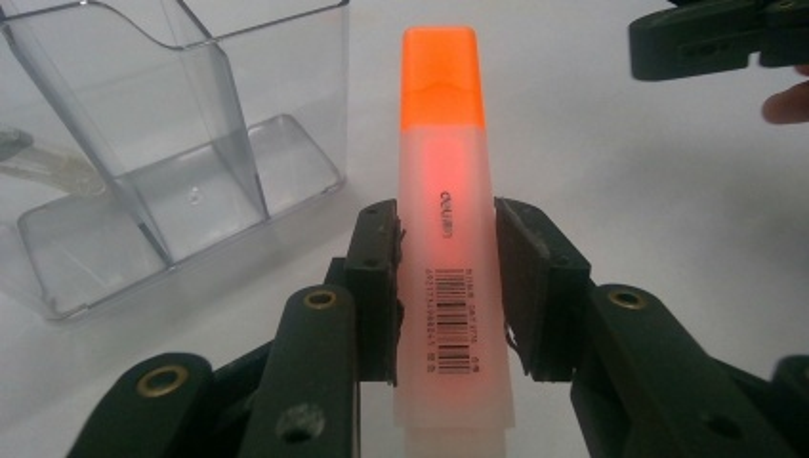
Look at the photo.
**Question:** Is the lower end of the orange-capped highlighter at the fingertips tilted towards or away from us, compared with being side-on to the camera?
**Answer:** Towards us

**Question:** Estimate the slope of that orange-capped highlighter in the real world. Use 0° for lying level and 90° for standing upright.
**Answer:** 13°

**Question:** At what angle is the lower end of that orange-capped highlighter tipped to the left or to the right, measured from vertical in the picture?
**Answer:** 2° to the right

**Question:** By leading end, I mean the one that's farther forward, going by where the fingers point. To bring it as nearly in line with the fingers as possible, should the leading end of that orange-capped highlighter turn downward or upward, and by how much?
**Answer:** Turn it 51° downward

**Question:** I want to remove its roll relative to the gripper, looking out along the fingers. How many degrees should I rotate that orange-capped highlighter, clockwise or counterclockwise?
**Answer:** 0°

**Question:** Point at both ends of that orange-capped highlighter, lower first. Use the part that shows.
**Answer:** column 457, row 457 and column 440, row 25

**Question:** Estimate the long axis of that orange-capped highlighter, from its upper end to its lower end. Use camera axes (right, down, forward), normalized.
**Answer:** (0.00, 0.93, -0.37)

